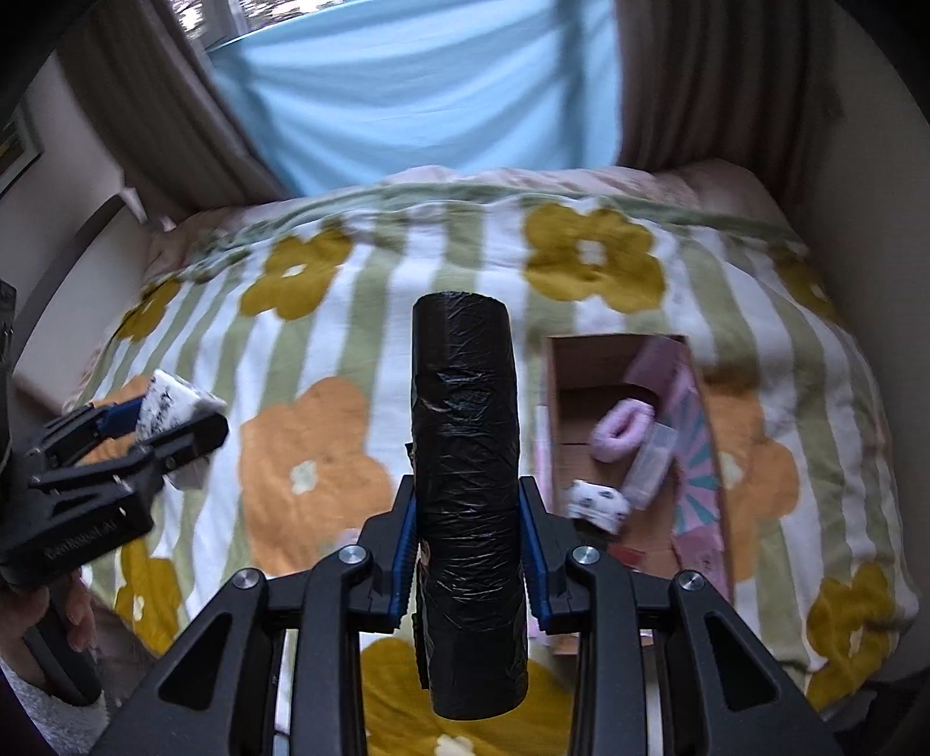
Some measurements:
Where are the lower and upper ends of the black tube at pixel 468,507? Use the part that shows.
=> 476,719 and 459,291
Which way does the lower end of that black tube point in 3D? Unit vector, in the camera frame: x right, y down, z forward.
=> x=0.04, y=0.96, z=-0.28
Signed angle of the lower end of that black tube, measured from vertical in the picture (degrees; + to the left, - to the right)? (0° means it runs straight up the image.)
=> -2
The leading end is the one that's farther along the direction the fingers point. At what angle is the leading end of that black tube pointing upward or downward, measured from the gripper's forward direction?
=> 61° up
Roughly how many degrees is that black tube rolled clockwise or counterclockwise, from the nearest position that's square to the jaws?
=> 3° CCW
